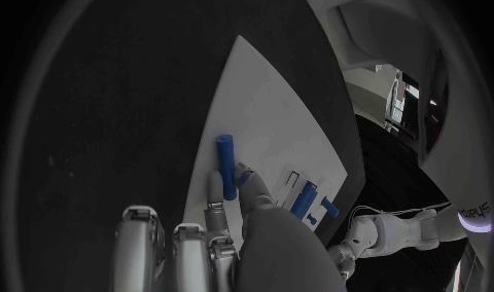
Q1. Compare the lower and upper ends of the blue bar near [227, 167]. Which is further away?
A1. the lower end

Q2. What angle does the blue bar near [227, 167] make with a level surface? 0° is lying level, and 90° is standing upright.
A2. 4°

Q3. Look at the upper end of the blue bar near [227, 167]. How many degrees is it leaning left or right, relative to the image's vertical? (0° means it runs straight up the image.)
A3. left by 6°

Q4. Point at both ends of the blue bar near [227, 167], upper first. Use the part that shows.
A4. [223, 135] and [231, 200]

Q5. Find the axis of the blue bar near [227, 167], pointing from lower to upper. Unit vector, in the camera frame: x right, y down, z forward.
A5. [-0.03, -0.90, -0.44]

